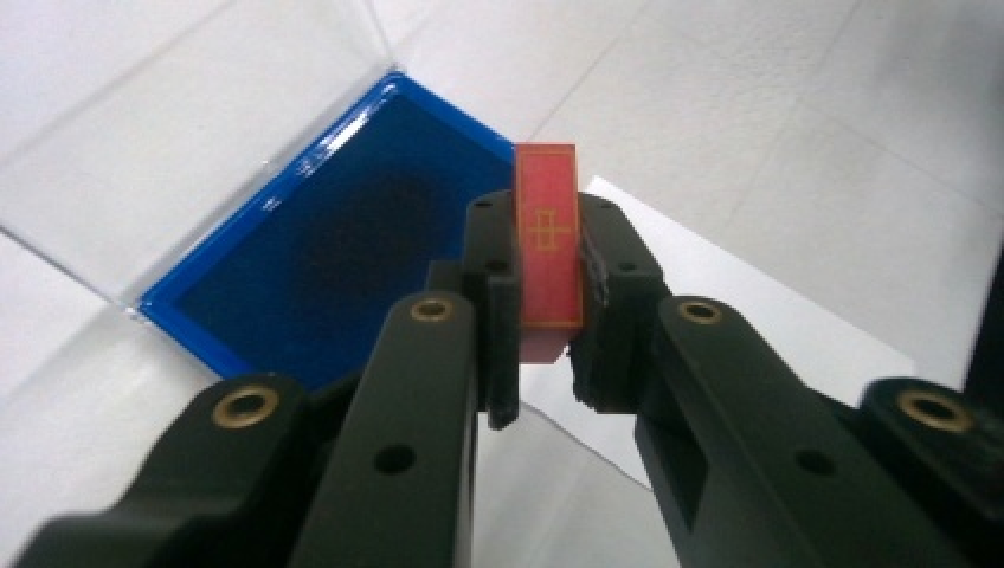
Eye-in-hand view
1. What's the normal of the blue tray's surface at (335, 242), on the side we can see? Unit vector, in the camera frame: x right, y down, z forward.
(0.10, -0.39, -0.91)
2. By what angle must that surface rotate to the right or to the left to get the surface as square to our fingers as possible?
Turn it left by 7 degrees
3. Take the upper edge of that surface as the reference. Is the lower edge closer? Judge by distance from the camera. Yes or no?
Yes
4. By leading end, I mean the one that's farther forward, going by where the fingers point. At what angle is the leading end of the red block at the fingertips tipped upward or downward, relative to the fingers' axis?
Up by 56 degrees
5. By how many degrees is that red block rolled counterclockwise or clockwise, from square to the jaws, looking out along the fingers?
CCW by 1 degree
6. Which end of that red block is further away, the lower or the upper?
Upper
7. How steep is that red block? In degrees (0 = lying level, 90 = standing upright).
7 degrees
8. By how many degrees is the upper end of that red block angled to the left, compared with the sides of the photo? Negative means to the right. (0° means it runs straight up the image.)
2
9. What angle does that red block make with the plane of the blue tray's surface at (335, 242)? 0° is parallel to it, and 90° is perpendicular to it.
7 degrees
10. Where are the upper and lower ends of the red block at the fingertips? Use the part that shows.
(544, 144) and (553, 360)
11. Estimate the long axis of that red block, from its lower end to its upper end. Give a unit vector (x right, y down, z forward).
(-0.01, -0.96, 0.28)
